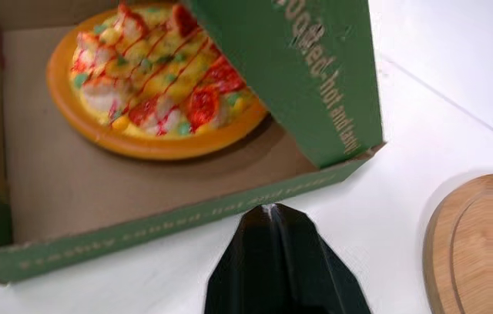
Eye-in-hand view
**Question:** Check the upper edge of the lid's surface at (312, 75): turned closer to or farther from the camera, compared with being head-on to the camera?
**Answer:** closer to the camera

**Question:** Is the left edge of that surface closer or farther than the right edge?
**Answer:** closer

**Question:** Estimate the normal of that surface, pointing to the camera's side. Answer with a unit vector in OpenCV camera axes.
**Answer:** [0.40, 0.74, -0.54]

